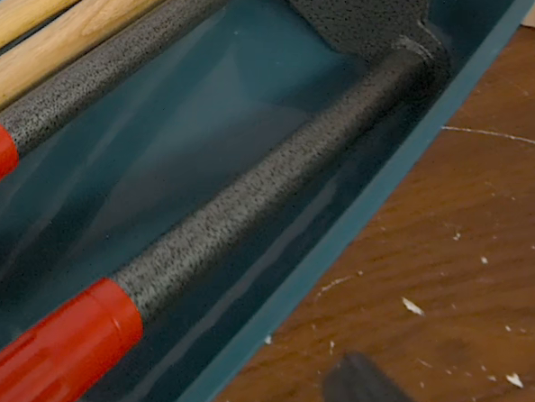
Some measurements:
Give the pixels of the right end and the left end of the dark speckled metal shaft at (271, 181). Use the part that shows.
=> (425, 51) and (128, 303)
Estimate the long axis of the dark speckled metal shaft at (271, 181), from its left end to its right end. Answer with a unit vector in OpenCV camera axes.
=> x=0.57, y=-0.48, z=0.67
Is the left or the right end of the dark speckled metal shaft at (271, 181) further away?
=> Right.
